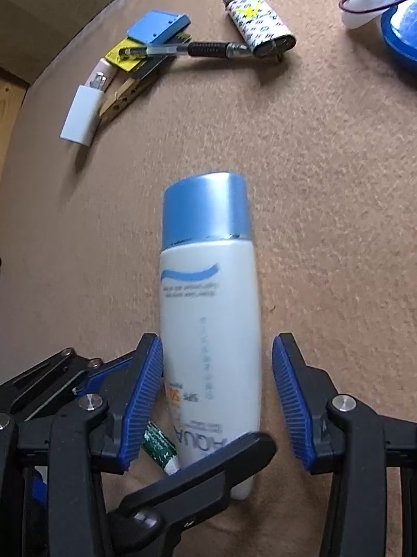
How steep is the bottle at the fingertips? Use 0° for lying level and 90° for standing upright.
3°
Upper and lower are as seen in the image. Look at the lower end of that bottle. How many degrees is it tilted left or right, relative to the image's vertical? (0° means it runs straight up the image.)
right by 3°
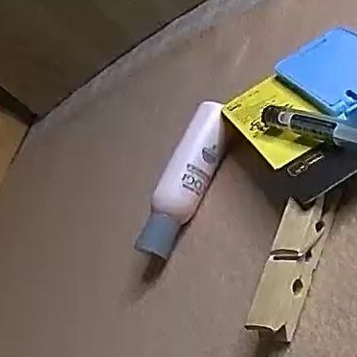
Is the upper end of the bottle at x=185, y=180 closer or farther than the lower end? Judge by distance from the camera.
farther
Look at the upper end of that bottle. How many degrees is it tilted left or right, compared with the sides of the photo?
right by 25°
